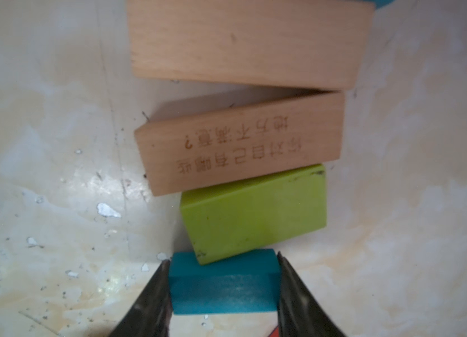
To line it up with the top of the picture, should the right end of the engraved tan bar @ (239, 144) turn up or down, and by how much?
Turn it down by 12°

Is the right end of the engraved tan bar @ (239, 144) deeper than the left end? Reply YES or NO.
YES

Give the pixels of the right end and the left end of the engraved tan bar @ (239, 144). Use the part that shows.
(349, 120) and (141, 166)

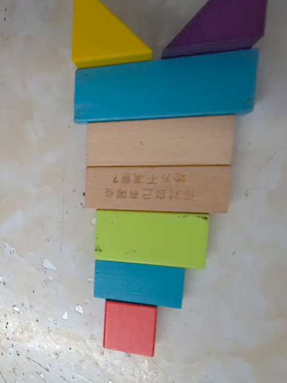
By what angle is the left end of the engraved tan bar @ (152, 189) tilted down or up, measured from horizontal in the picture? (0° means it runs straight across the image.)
Up by 2°

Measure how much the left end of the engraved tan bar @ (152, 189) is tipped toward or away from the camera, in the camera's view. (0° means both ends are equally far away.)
Toward by 3°

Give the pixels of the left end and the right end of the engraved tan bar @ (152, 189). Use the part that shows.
(85, 186) and (230, 193)

